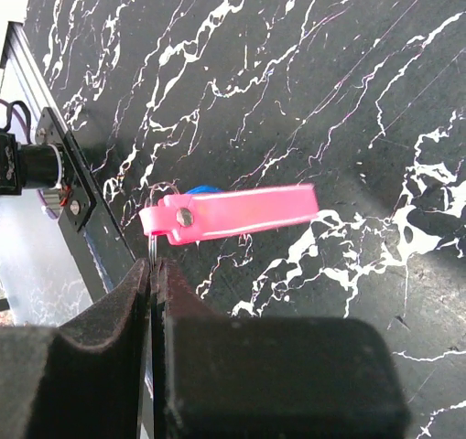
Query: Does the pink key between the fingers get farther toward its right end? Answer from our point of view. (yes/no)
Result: yes
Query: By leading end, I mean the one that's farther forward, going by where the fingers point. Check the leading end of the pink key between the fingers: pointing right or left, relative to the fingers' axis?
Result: right
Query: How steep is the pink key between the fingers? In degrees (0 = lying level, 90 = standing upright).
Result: 80 degrees
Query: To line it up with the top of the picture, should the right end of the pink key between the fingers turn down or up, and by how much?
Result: turn it 7 degrees down
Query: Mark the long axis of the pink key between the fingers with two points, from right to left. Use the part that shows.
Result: x=317, y=203 and x=140, y=225
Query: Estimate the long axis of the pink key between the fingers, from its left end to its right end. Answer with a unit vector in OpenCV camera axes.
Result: (0.76, -0.10, 0.64)
